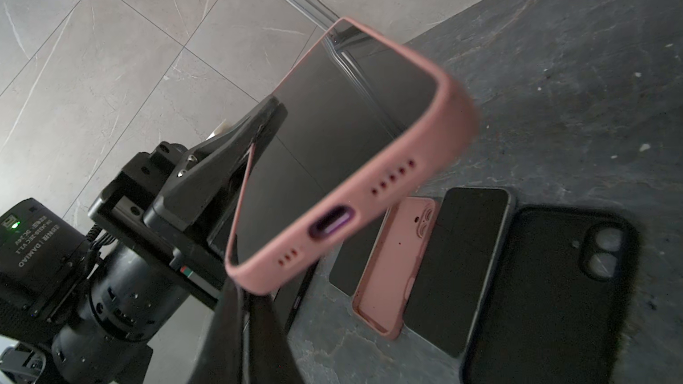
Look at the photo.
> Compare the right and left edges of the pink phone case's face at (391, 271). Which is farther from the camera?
left
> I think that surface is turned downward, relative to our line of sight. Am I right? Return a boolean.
false
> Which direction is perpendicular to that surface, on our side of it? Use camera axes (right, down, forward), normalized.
(-0.75, -0.50, -0.43)
